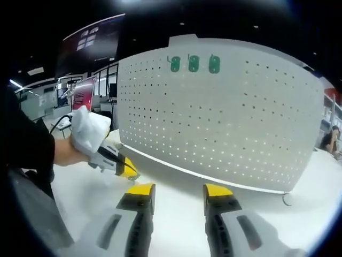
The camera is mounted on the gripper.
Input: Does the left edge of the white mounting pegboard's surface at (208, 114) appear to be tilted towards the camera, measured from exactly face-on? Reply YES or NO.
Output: NO
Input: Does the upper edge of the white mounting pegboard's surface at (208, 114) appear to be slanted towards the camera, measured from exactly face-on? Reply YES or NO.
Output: YES
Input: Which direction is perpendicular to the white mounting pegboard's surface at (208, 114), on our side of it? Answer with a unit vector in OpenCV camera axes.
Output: x=-0.50, y=0.26, z=-0.83
